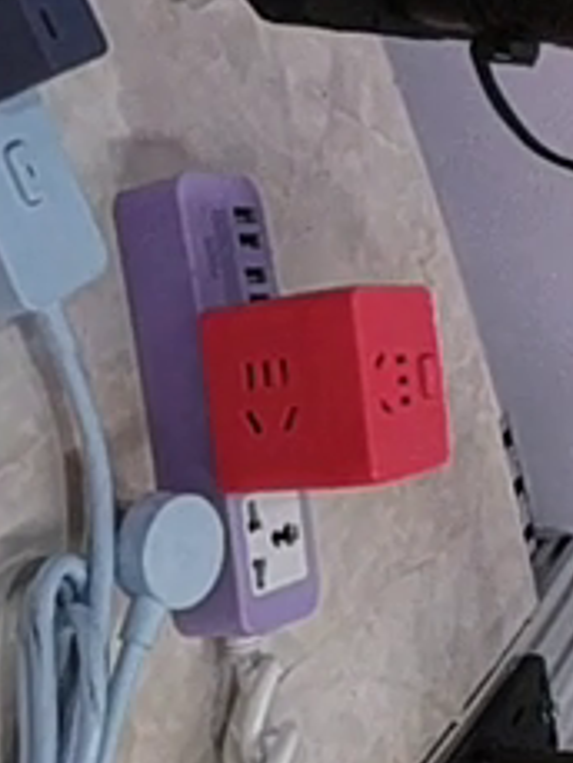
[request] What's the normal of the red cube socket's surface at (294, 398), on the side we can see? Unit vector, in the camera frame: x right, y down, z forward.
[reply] x=-0.54, y=0.06, z=-0.84
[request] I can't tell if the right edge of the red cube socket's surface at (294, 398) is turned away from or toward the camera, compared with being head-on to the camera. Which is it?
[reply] Toward.
